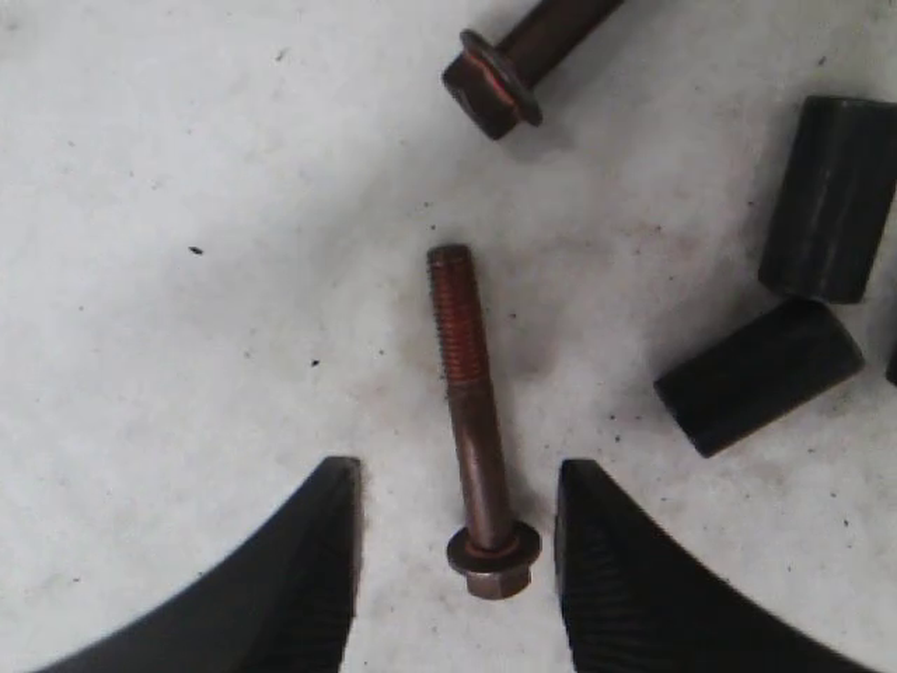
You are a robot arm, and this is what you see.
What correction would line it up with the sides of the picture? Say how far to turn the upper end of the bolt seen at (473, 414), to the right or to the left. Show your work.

Ends: upper (447, 245); lower (501, 599)
Result: Turn it 9 degrees right.

